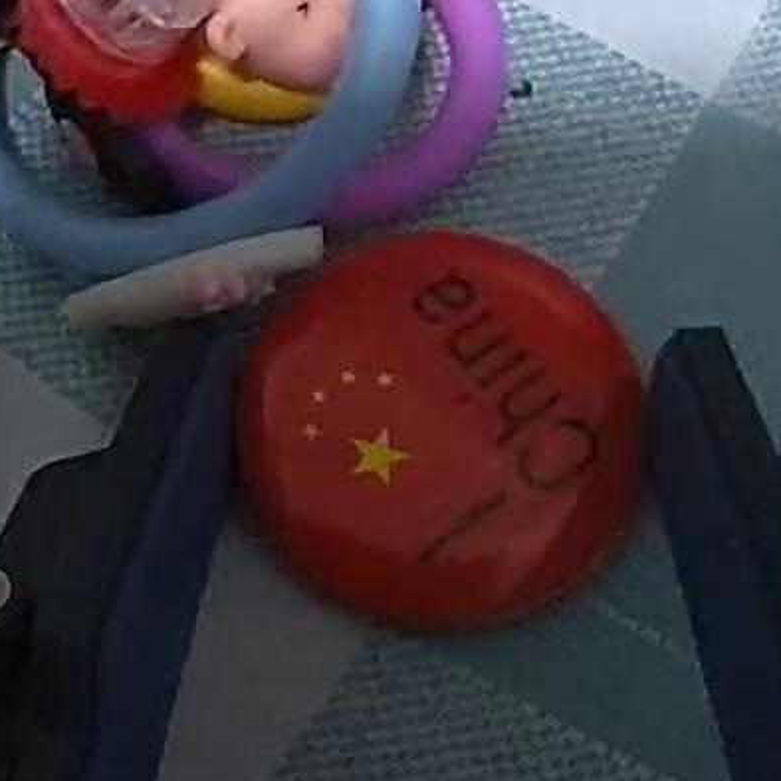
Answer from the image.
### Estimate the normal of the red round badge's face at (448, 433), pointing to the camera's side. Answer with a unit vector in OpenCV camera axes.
x=0.05, y=-0.28, z=-0.96

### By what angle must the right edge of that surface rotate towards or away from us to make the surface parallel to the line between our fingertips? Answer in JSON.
{"turn": "towards", "degrees": 5}

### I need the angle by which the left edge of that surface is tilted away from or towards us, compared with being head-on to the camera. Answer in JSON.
{"direction": "towards", "degrees": 6}

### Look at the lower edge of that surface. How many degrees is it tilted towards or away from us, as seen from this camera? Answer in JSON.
{"direction": "towards", "degrees": 15}

